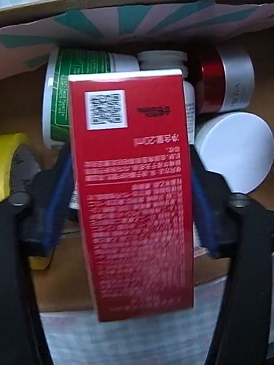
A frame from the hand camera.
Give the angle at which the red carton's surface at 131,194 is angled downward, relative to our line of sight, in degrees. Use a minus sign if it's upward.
16
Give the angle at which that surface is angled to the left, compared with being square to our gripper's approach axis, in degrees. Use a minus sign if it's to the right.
-4
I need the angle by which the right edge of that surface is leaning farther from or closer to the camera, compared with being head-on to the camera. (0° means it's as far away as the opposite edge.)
farther from the camera by 4 deg
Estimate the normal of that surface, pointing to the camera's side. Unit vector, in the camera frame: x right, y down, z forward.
(0.10, 0.23, -0.97)
